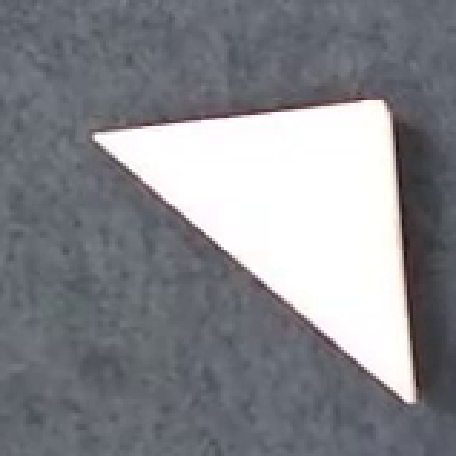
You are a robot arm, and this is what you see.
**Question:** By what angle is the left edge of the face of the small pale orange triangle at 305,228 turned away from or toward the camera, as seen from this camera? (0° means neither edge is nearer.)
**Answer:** 9° away

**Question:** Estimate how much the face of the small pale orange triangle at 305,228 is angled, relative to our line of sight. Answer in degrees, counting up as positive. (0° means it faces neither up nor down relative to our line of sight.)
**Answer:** 8

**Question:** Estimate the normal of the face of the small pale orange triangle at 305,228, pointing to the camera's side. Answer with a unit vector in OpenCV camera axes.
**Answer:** [-0.22, -0.14, -0.97]

